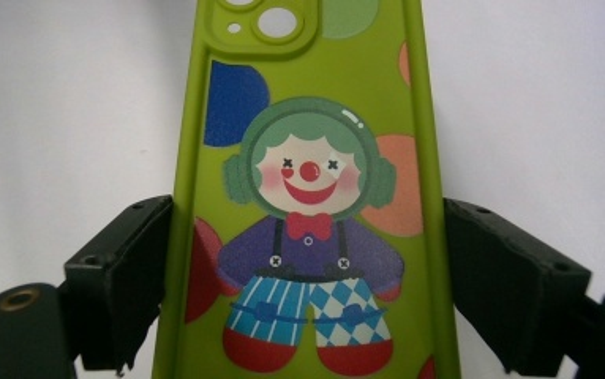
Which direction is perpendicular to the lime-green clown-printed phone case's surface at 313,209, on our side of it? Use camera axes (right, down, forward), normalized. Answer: (0.05, -0.22, -0.97)
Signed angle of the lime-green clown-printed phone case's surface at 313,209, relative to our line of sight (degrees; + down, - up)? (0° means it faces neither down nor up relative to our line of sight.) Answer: -10
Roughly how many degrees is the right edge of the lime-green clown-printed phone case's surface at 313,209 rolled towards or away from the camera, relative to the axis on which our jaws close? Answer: towards the camera by 3 deg
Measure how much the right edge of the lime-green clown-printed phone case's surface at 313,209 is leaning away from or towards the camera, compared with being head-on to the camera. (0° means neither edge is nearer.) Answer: away from the camera by 5 deg
